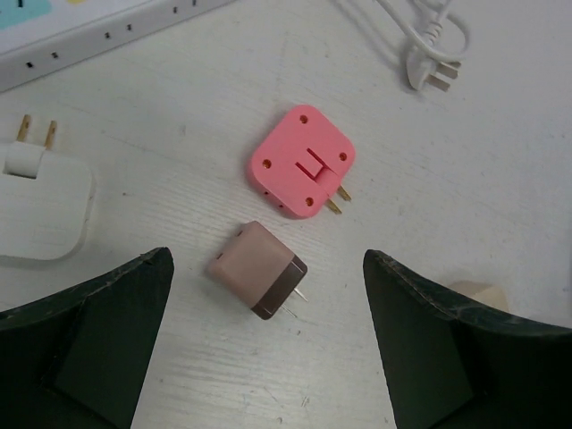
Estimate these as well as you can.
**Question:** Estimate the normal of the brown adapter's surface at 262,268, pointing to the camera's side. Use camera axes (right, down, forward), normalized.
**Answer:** [0.32, -0.13, -0.94]

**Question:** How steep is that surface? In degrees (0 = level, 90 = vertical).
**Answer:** 3 degrees.

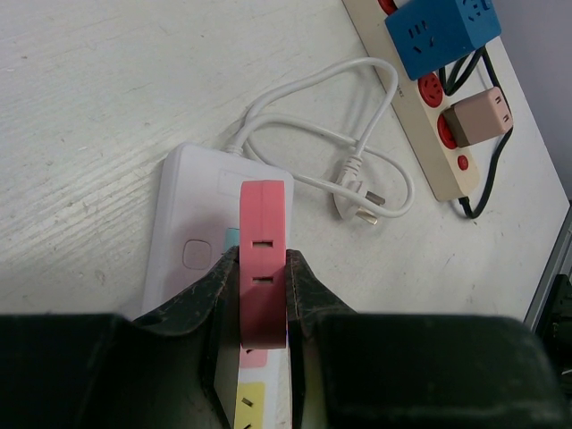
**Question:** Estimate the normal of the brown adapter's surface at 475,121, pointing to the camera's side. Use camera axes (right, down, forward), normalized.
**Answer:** [-0.66, 0.52, -0.54]

